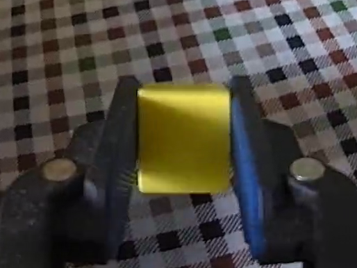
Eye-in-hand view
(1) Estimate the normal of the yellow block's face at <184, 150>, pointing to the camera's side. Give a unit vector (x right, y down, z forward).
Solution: x=-0.02, y=0.39, z=-0.92
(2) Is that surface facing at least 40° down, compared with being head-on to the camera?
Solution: No
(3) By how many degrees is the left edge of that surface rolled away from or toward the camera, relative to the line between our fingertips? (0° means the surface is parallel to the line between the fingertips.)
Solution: Away by 1°
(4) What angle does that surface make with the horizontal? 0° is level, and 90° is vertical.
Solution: 47°
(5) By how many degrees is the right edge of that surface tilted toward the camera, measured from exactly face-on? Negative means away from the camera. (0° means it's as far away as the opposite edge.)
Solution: 0
